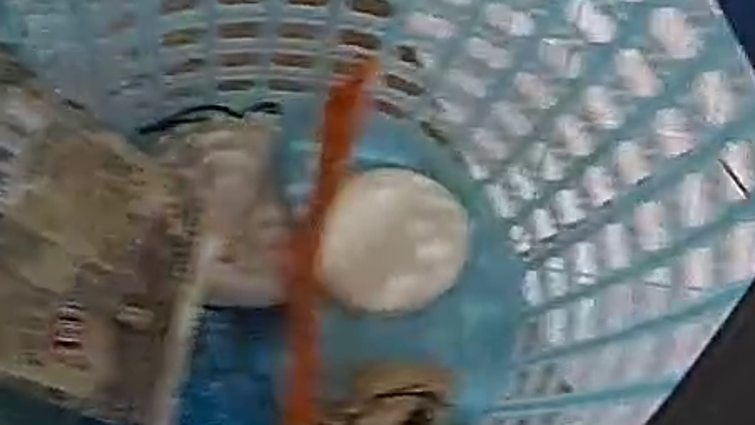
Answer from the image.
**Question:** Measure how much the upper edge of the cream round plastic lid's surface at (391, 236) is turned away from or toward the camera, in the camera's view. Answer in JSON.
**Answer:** {"direction": "away", "degrees": 9}

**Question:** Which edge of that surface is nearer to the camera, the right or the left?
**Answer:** Left

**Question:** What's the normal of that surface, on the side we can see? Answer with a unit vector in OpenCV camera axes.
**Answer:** (0.32, -0.18, -0.93)

